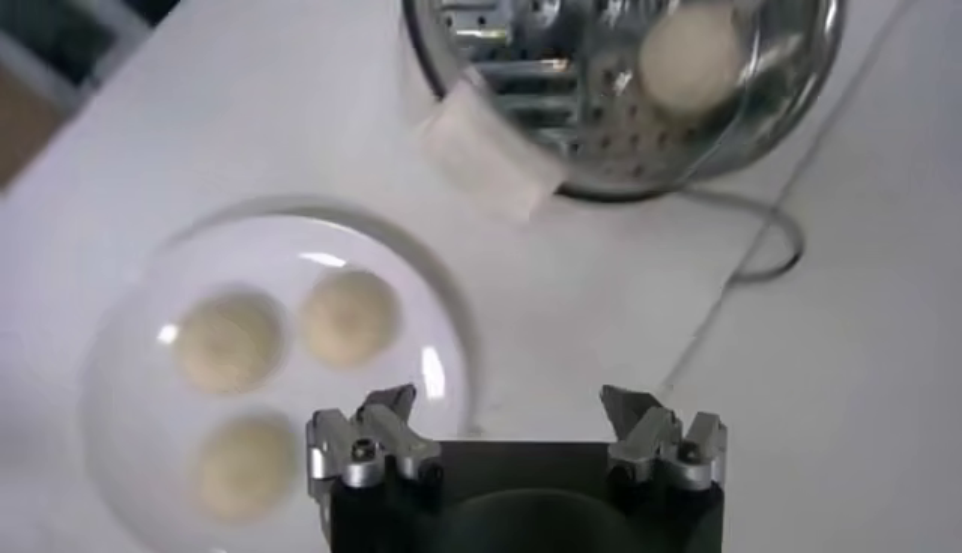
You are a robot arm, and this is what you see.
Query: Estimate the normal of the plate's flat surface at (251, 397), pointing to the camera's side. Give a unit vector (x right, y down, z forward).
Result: [0.21, -0.02, -0.98]
